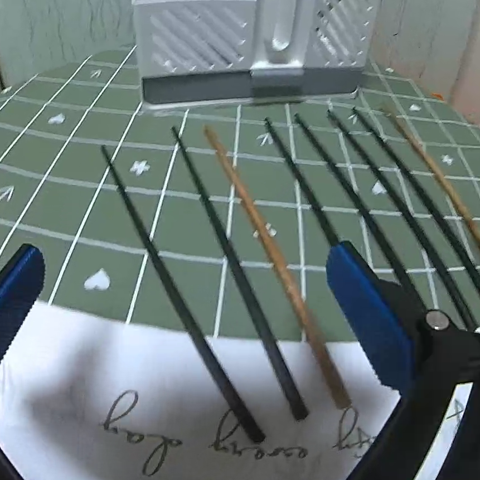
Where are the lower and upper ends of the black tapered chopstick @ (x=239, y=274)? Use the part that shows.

(x=303, y=419) and (x=173, y=127)

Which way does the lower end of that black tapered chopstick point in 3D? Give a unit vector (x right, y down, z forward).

(0.38, 0.78, -0.49)

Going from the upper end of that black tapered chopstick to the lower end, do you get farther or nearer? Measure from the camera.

Nearer

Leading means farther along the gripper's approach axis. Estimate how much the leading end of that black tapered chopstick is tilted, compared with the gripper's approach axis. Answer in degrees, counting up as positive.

25

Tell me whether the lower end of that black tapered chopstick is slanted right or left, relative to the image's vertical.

Right

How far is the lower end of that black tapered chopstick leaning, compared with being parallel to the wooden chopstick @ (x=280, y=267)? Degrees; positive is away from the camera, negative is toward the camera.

0

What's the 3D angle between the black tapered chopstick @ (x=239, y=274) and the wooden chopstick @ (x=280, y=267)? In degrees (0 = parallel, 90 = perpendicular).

1°

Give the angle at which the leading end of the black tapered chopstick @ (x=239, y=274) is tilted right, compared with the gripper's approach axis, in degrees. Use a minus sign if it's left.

-17

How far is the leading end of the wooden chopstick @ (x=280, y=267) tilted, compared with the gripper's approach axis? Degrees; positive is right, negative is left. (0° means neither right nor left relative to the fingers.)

-16

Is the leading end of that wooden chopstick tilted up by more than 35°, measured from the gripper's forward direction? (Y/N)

N

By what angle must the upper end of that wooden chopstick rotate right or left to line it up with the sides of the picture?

Turn it right by 26°

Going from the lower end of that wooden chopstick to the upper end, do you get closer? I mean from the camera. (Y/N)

N

